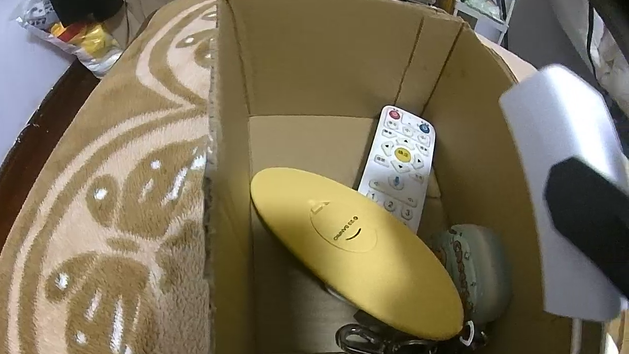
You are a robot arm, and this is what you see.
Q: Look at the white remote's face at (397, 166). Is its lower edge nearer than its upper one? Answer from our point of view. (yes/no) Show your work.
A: Normal (right, down, forward): [0.05, -0.50, -0.86]
Result: Yes.
